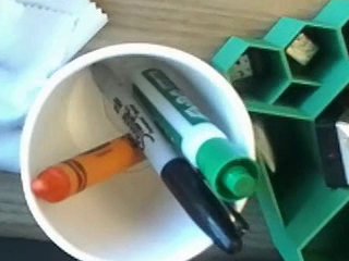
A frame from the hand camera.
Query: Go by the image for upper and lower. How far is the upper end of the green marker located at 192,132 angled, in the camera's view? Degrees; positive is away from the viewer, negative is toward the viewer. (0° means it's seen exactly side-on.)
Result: 52
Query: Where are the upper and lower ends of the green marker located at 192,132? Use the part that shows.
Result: 136,69 and 249,196
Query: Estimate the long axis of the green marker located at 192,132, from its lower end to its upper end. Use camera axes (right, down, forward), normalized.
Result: (-0.40, -0.47, 0.79)
